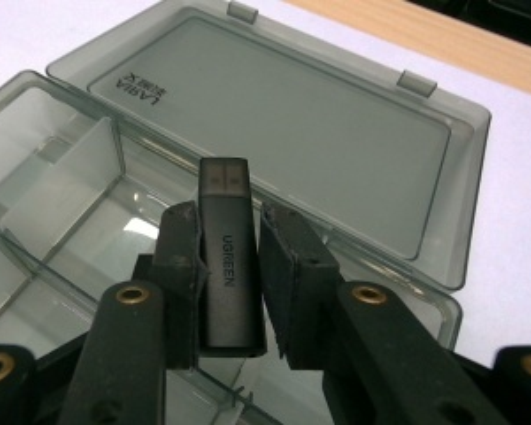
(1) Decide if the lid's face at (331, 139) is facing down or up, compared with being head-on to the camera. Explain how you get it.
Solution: Normal (right, down, forward): (0.20, -0.49, -0.85)
Result: up
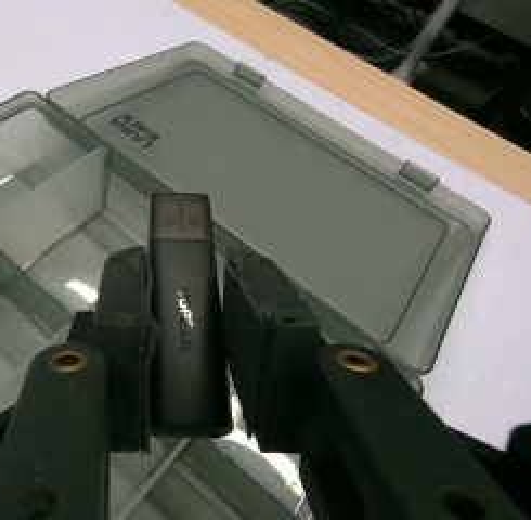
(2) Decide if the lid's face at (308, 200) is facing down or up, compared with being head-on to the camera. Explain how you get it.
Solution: Normal (right, down, forward): (0.33, -0.55, -0.77)
Result: up
